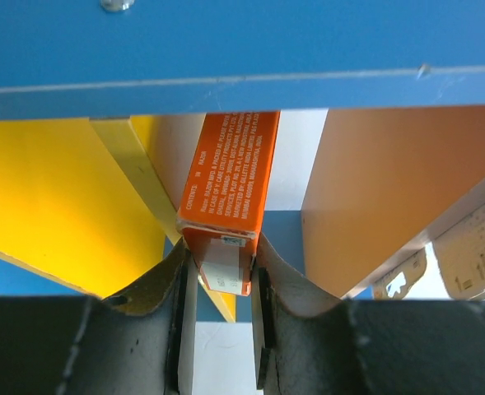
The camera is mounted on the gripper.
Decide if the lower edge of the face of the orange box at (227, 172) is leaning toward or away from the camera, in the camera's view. Toward.
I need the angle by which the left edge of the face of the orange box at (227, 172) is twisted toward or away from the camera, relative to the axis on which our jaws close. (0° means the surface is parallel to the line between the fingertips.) 5 deg away.
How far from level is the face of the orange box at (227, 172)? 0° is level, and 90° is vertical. 90 deg.
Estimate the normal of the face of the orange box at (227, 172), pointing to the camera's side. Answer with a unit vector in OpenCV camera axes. (-0.05, -0.39, -0.92)
